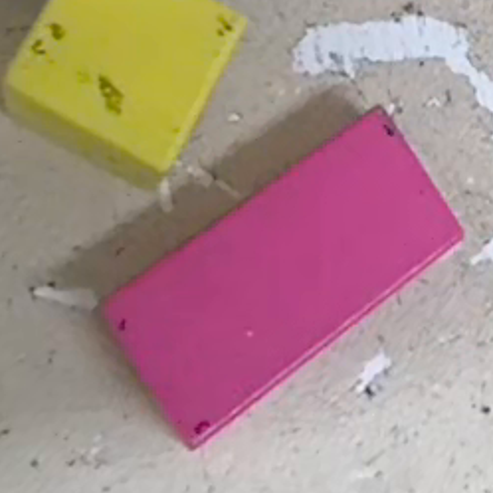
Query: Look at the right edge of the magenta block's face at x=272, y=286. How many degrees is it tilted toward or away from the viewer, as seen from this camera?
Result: 9 deg away from the viewer
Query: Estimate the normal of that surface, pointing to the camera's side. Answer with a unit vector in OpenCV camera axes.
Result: [0.14, -0.07, -0.99]
